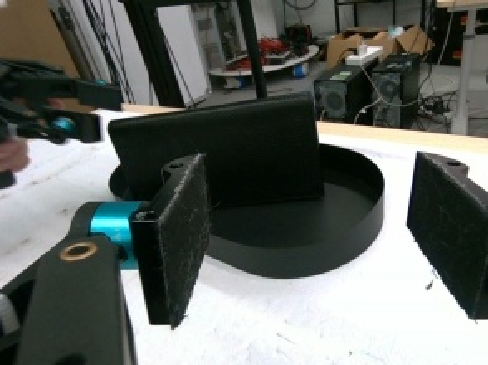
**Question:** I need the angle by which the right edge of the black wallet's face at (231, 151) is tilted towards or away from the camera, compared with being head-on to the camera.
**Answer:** 14 deg towards.

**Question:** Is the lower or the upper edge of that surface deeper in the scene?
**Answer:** Lower.

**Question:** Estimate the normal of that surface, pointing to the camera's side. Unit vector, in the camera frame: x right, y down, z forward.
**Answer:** (-0.19, 0.43, -0.88)

